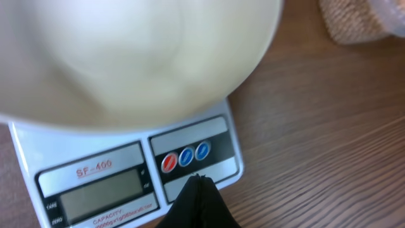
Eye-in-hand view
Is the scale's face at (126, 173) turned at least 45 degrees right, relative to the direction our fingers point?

no

